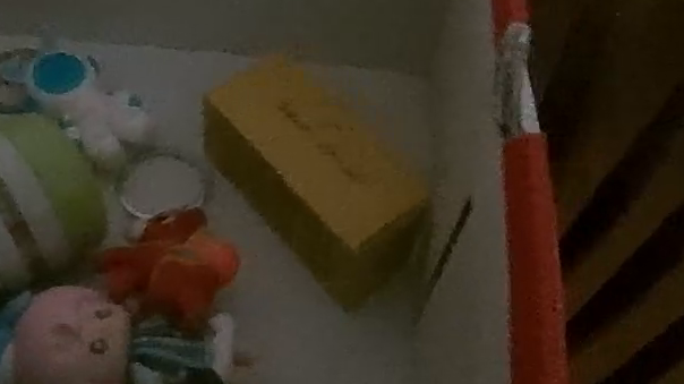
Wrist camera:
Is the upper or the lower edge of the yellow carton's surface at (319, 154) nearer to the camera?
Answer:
lower
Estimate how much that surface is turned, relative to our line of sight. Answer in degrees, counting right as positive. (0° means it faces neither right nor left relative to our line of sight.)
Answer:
6
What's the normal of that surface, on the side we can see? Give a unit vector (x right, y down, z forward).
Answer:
x=0.11, y=-0.58, z=-0.81
